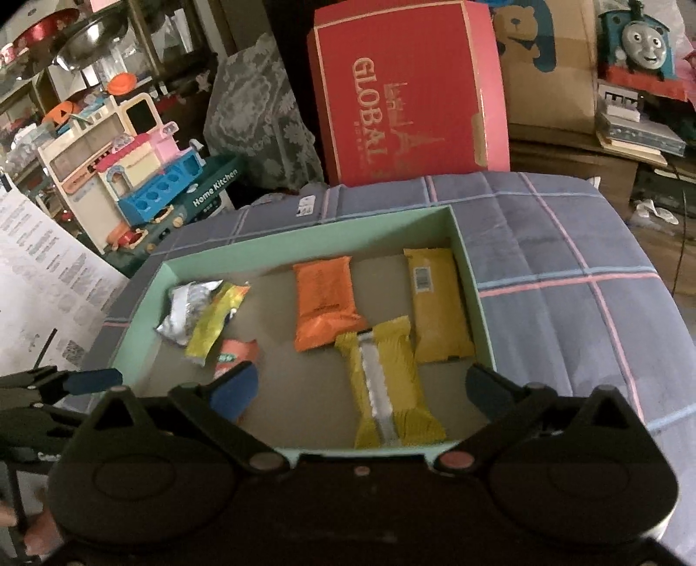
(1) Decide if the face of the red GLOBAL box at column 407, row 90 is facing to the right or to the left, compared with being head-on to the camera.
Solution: Left
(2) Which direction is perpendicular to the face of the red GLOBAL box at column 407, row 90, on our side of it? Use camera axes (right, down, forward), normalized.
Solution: x=-0.35, y=0.48, z=-0.80
